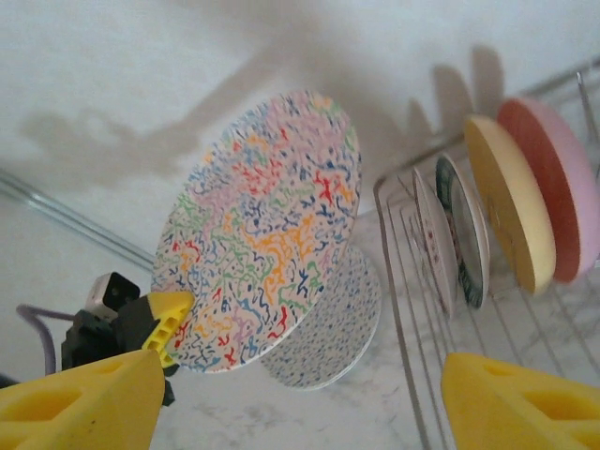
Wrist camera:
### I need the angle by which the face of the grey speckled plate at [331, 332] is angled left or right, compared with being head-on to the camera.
left by 37°

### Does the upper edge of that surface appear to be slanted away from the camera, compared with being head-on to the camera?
yes

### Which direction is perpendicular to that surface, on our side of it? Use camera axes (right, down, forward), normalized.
[-0.63, -0.52, -0.58]

